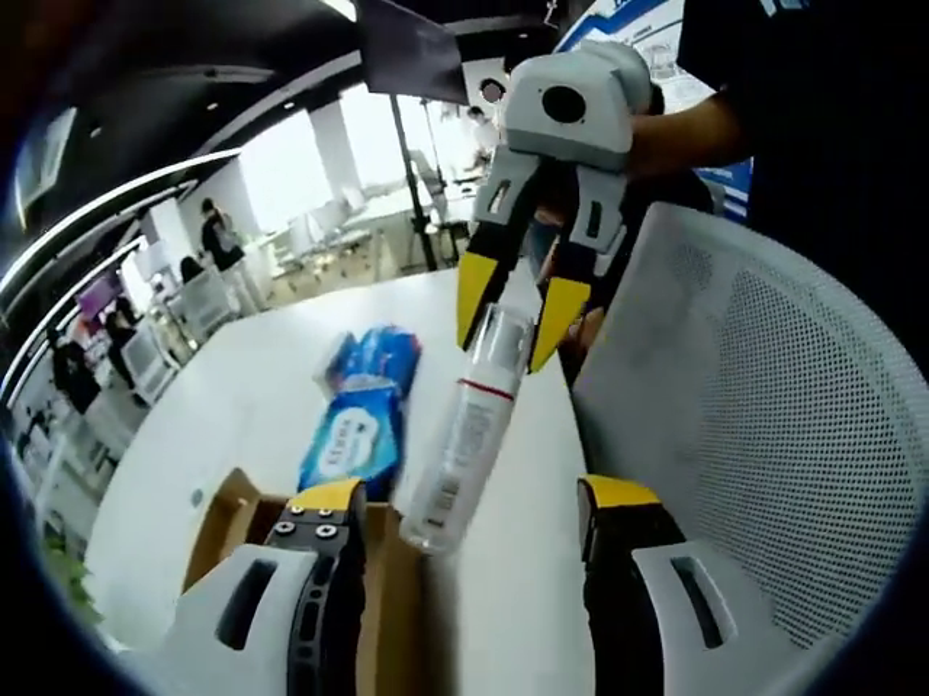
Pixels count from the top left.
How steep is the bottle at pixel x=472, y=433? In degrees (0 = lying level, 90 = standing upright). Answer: 30 degrees
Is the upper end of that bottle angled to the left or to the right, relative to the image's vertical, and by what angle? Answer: to the right by 20 degrees
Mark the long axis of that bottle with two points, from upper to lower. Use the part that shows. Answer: x=516, y=310 and x=426, y=552
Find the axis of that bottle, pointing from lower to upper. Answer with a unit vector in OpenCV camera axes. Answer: [0.35, -0.90, 0.25]
